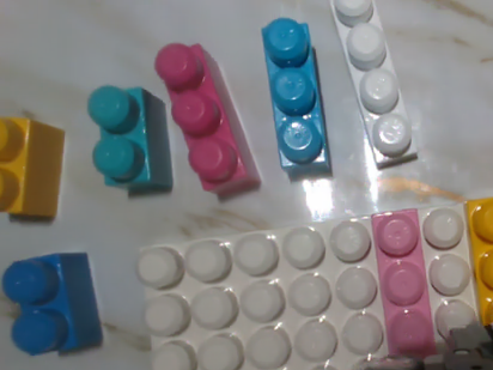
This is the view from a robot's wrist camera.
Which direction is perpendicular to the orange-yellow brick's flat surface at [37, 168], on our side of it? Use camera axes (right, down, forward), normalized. (0.92, 0.03, -0.40)
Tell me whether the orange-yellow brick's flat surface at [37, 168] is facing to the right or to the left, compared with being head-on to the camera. Right
